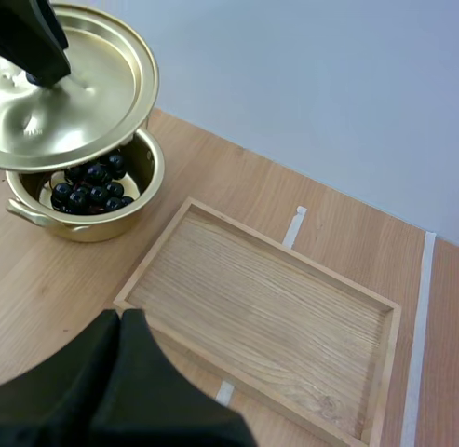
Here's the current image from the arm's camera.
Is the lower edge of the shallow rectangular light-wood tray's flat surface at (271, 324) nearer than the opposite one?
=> Yes.
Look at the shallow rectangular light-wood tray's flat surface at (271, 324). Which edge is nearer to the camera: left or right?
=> The left edge.
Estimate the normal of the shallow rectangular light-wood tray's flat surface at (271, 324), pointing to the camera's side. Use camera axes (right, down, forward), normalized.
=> x=0.25, y=-0.56, z=-0.79
